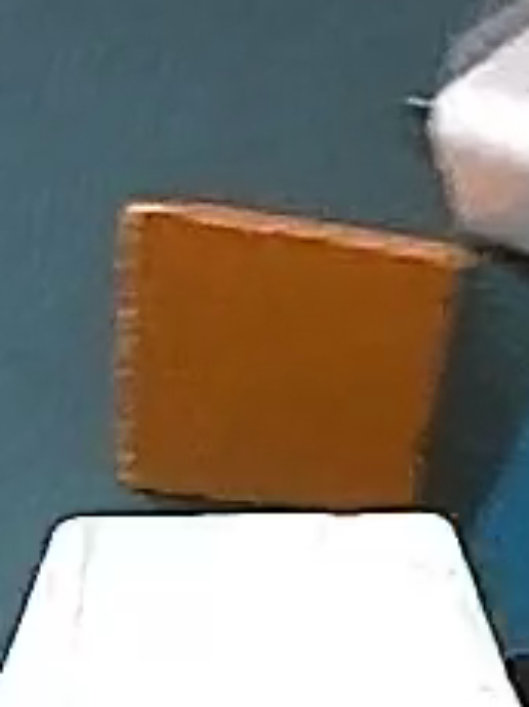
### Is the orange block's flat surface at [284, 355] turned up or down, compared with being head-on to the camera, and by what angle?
47 deg down

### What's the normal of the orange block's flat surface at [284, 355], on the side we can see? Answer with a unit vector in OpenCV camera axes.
[-0.16, 0.72, -0.68]

